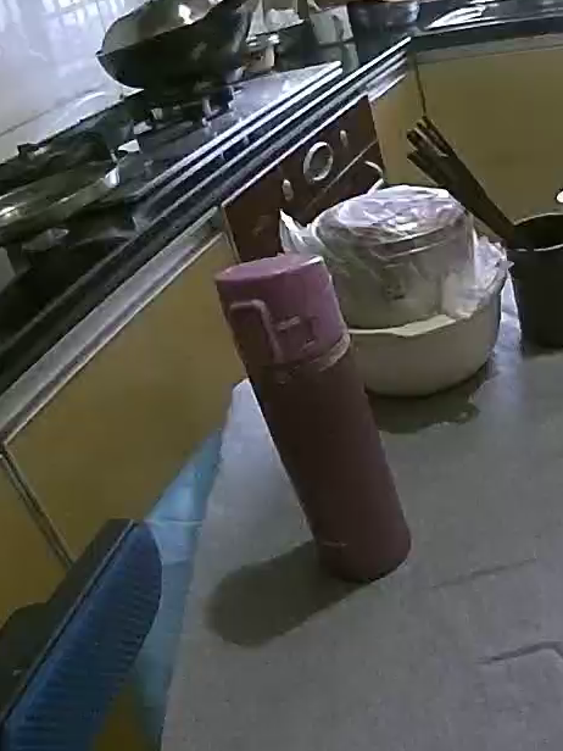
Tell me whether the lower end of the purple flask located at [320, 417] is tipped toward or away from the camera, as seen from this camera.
Away from the camera
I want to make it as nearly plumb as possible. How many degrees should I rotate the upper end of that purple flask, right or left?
Turn it left by 1°
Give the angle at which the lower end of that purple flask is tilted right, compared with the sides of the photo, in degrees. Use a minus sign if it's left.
18
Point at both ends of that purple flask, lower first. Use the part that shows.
[375, 578] and [270, 254]
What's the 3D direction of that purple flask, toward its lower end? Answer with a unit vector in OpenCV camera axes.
x=0.27, y=0.83, z=0.49
